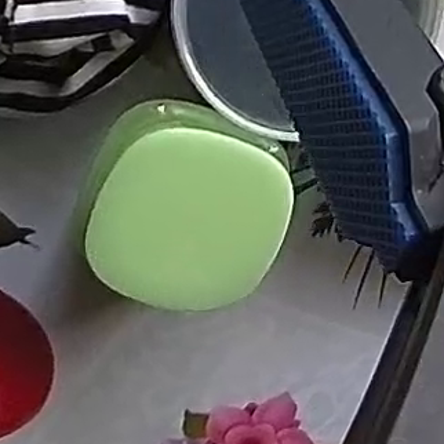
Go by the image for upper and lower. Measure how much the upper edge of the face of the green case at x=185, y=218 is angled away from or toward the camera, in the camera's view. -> 13° toward.
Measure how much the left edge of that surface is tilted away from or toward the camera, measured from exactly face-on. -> 5° toward.
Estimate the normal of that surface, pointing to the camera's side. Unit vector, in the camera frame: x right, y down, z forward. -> (0.13, 0.23, -0.97)
